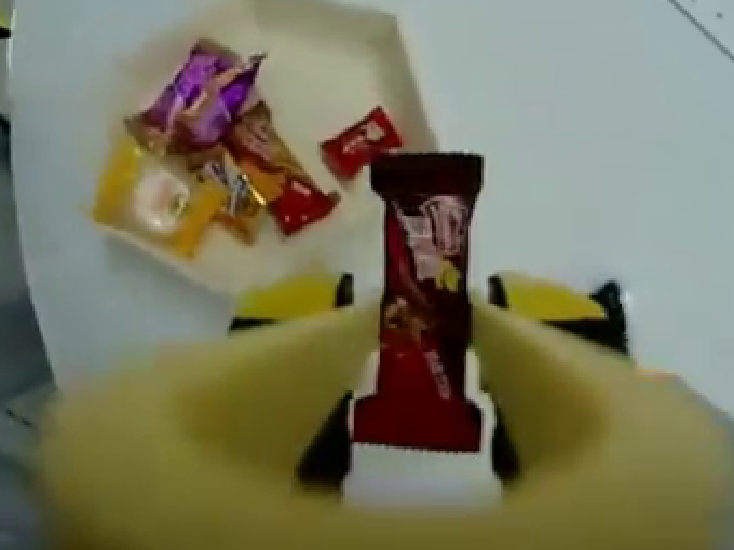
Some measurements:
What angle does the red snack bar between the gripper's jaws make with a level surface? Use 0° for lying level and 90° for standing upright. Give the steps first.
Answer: Ends: lower (418, 450); upper (433, 154)
Axis, upper to lower (right, down, forward): (-0.09, 0.99, -0.12)
Up: (-0.03, -0.21, -0.98)
Result: 5°
